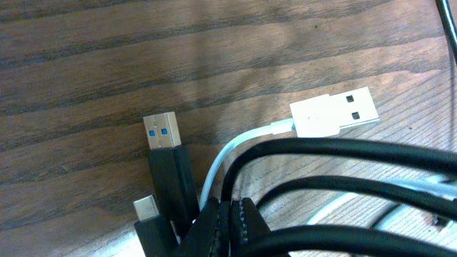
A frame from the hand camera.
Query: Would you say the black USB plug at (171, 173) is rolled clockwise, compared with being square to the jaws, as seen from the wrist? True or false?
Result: False
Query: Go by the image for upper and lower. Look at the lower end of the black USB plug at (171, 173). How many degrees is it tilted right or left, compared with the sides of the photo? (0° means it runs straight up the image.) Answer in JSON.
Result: {"direction": "right", "degrees": 13}
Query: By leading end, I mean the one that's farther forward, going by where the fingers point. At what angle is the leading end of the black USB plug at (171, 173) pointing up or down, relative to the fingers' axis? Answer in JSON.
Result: {"direction": "up", "degrees": 64}
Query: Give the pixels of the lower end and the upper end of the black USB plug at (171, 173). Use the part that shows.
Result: (186, 235) and (157, 114)
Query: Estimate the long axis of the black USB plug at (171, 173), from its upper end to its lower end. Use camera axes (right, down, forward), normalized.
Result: x=0.23, y=0.97, z=0.00
